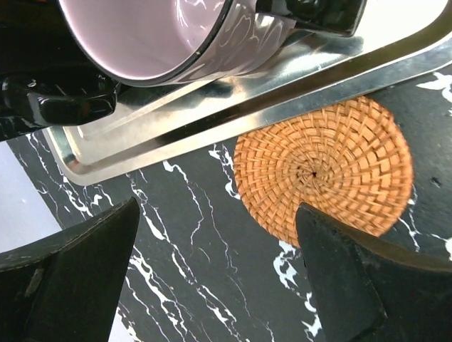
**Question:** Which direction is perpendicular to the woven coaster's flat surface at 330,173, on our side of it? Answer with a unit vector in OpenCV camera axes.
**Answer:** [-0.44, 0.28, -0.85]

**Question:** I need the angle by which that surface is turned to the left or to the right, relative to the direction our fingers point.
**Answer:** Left by 31°

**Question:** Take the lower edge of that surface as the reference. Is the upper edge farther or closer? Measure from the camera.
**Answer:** Closer

